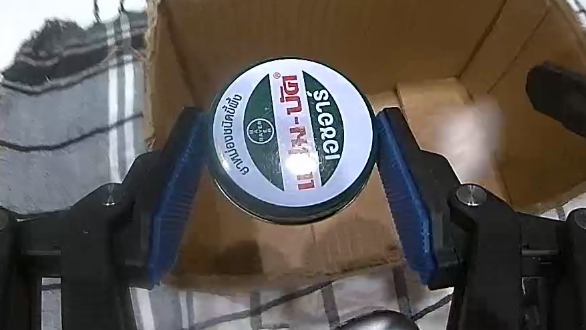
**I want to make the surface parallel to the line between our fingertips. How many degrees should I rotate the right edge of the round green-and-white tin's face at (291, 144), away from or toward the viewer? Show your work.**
Normal (right, down, forward): [0.05, -0.24, -0.97]
Line between the fingertips: [1.00, 0.00, 0.02]
Result: Turn it 2 deg toward the viewer.

